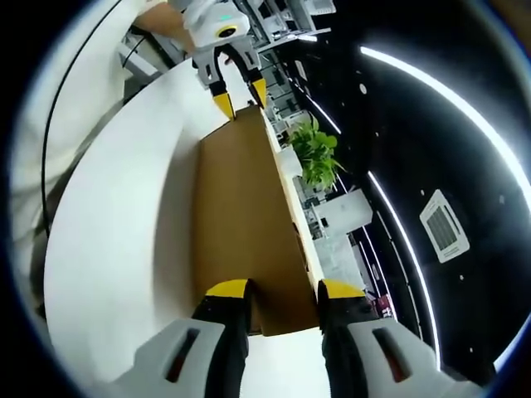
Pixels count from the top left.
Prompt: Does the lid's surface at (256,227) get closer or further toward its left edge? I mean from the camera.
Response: Further.

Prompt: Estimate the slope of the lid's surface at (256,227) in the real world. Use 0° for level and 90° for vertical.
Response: 88°.

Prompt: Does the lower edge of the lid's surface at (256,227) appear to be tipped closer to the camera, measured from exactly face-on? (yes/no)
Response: Yes.

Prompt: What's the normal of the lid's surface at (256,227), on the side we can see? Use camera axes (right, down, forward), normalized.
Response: [-0.47, -0.45, -0.76]

